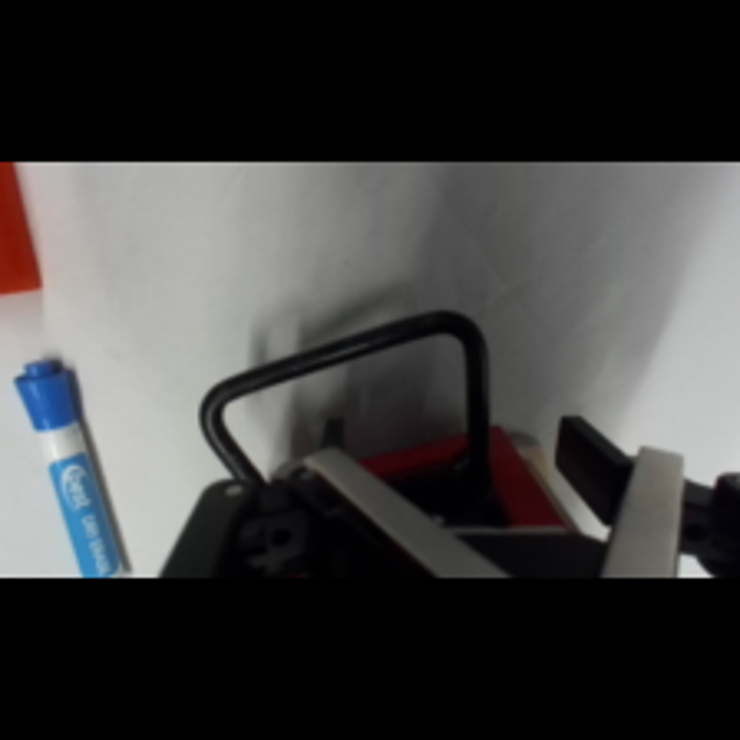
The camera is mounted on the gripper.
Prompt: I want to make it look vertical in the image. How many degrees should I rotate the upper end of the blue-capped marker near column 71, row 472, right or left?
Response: turn it 17 deg right

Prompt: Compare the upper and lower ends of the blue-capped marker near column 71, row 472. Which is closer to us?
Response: the upper end

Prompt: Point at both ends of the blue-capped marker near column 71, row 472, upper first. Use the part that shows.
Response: column 37, row 363 and column 105, row 580

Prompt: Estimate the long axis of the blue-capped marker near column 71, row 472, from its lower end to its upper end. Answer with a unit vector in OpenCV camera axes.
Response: (-0.05, -0.96, -0.29)

